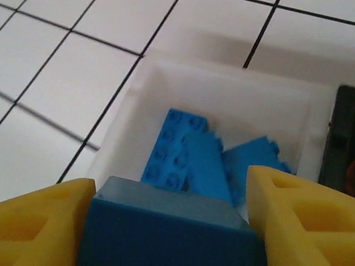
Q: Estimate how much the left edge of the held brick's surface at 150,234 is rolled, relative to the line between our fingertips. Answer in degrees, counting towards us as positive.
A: -3
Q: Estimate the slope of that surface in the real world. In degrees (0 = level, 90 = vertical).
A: 26 degrees
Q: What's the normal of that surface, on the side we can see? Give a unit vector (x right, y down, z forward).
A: [0.00, 0.03, -1.00]
